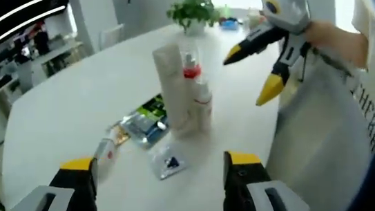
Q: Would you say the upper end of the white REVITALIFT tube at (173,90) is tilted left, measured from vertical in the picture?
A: Yep.
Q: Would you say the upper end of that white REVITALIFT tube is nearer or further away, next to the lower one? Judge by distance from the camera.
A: Nearer.
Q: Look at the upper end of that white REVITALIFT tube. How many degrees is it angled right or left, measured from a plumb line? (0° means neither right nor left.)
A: Left by 2 degrees.
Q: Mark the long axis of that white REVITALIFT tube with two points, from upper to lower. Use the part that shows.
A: (165,45) and (181,135)
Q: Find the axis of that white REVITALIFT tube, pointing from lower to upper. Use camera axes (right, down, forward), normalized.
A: (-0.09, -0.77, -0.63)
